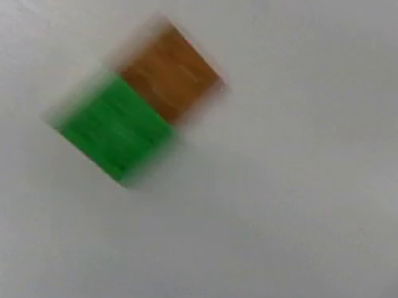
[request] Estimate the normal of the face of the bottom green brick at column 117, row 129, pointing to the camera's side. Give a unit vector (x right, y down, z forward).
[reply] x=0.22, y=0.03, z=-0.97
